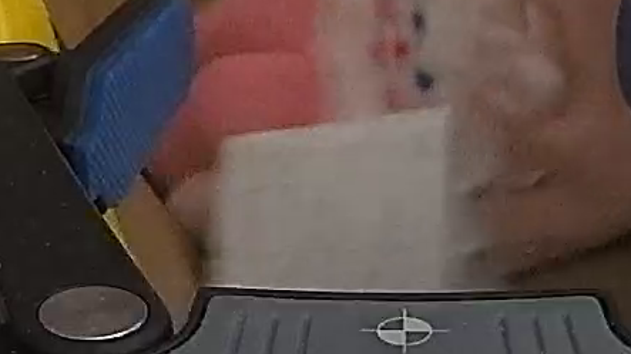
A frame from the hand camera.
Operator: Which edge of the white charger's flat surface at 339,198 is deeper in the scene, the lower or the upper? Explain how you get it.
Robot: Normal (right, down, forward): (-0.18, -0.30, -0.94)
Result: Upper.
